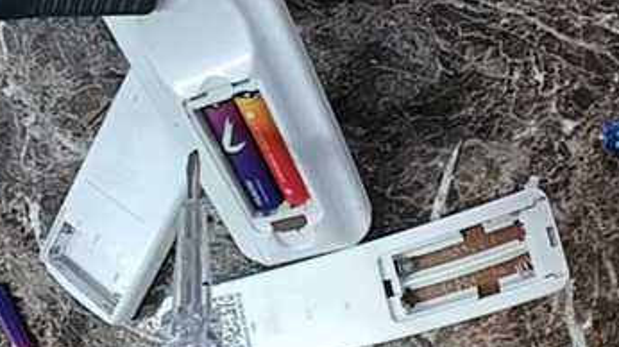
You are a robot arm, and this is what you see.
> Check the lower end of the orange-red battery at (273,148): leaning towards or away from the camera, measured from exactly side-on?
away
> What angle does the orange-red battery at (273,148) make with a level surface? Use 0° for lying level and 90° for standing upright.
43°
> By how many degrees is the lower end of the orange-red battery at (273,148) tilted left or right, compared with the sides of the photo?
26° right
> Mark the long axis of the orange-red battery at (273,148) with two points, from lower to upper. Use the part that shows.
(301,205) and (245,92)
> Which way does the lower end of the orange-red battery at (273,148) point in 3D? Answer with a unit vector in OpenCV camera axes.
[0.37, 0.78, 0.52]
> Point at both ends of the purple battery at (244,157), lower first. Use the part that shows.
(273,211) and (214,102)
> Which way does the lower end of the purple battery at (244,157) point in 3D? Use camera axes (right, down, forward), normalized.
[0.37, 0.77, 0.53]
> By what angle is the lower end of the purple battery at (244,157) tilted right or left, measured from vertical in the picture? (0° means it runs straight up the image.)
28° right
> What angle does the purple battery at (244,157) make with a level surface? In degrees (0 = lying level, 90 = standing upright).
44°
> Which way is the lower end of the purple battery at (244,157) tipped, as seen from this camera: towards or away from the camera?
away
